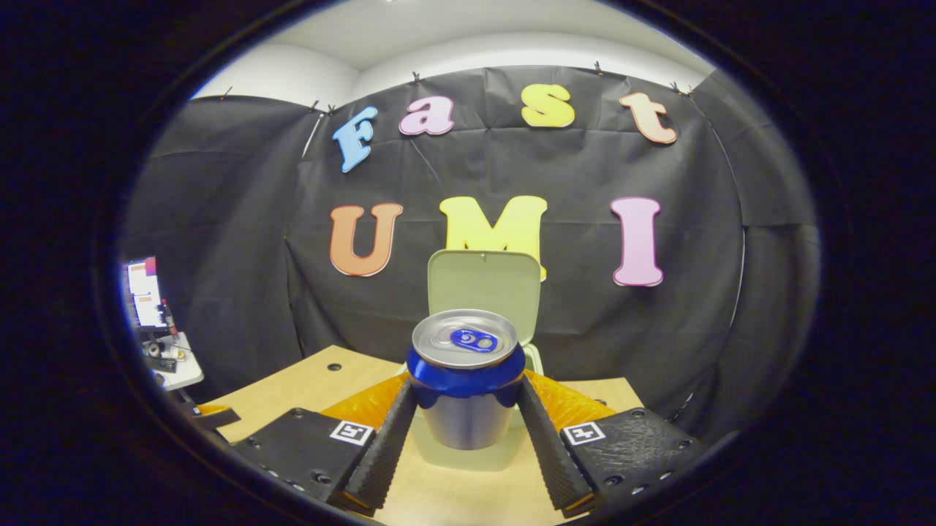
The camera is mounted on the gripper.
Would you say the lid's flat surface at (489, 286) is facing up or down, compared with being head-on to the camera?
down
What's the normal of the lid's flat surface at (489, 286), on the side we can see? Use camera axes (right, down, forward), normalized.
[-0.18, 0.17, -0.97]
